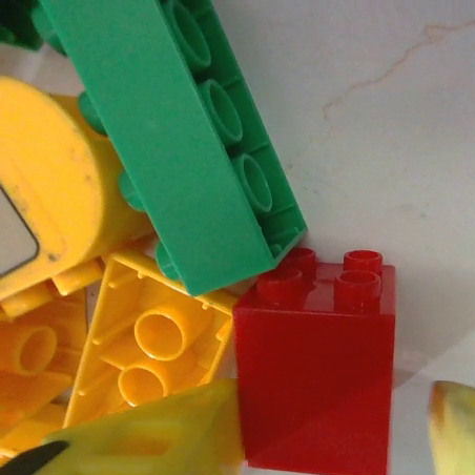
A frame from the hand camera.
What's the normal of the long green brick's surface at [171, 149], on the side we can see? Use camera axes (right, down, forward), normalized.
[-0.33, 0.23, -0.91]

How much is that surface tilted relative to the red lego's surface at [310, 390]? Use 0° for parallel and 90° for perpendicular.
3°

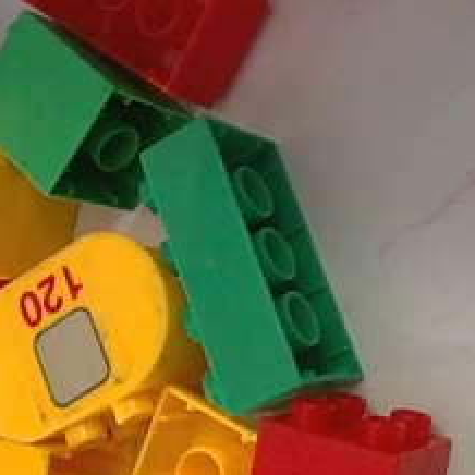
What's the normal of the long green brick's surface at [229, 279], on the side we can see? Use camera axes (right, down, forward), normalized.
[-0.54, -0.11, -0.83]

